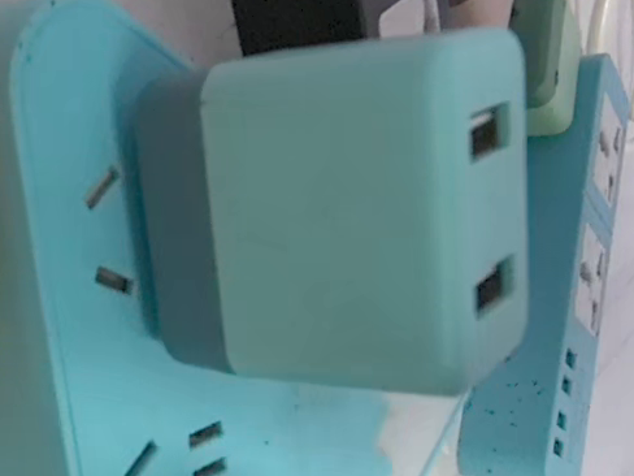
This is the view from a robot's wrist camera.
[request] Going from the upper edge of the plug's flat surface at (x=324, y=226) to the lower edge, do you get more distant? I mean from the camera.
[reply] yes
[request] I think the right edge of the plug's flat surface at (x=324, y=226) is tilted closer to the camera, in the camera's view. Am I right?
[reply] yes
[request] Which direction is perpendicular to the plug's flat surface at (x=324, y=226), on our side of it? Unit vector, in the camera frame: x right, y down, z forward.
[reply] x=-0.44, y=0.23, z=-0.87
